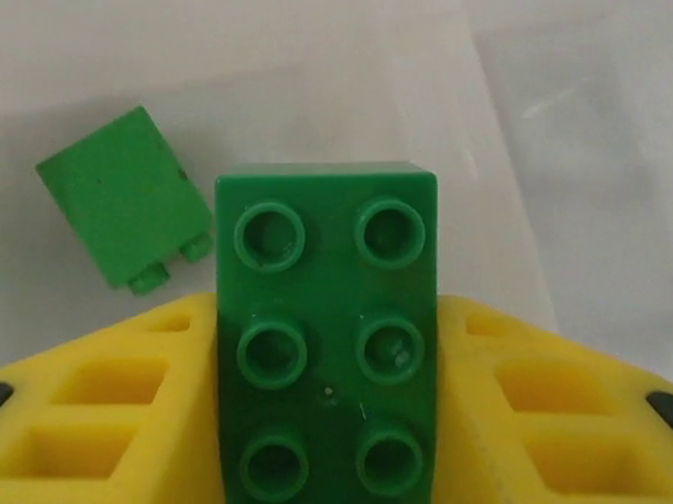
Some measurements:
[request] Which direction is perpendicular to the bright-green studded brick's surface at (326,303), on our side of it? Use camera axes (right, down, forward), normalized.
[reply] x=0.04, y=0.16, z=-0.99
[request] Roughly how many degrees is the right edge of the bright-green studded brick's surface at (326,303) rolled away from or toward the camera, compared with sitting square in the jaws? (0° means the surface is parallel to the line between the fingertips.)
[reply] away by 2 deg
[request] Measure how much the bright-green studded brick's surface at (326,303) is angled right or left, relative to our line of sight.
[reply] right by 1 deg
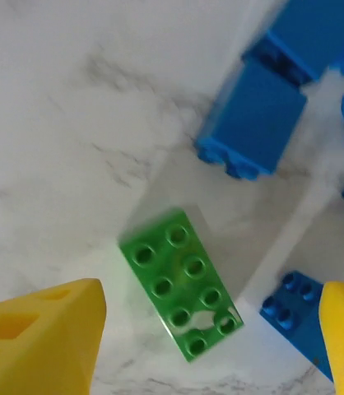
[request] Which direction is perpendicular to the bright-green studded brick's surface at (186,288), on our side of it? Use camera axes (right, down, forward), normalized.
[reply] x=0.23, y=0.04, z=-0.97
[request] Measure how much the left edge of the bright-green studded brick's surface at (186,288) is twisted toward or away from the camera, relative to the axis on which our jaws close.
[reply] toward by 21 deg
